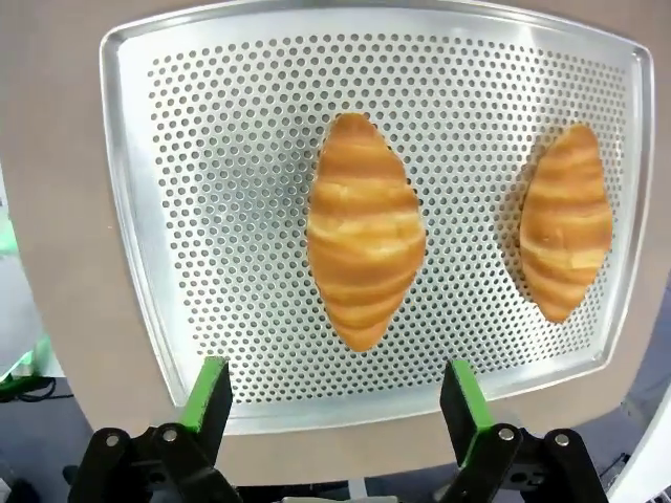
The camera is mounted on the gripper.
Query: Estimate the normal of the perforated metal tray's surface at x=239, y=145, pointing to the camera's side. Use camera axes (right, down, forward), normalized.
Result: (0.09, 0.34, -0.94)
